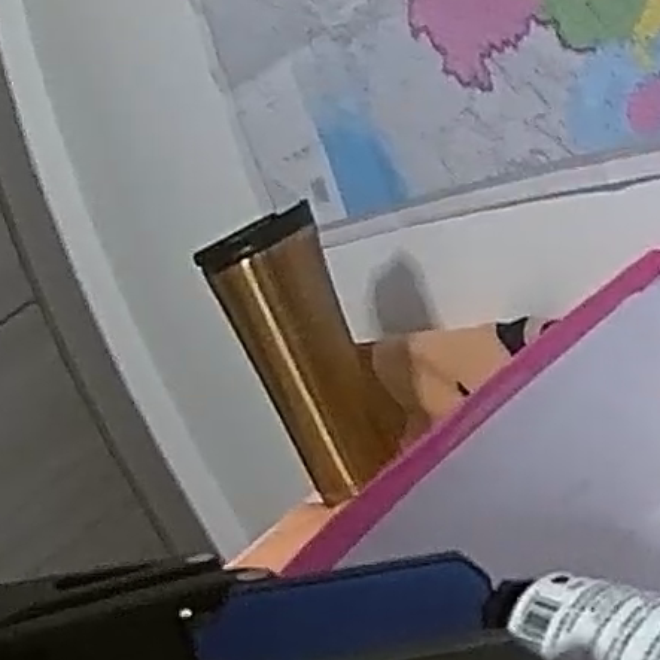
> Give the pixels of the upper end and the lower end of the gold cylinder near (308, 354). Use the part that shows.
(249, 222) and (374, 483)
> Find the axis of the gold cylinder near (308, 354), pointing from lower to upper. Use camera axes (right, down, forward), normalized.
[-0.43, -0.86, -0.27]
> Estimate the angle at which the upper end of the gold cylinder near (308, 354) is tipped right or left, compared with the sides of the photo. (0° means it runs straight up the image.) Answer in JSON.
{"direction": "left", "degrees": 26}
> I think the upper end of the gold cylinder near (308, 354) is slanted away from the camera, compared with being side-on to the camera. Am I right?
no
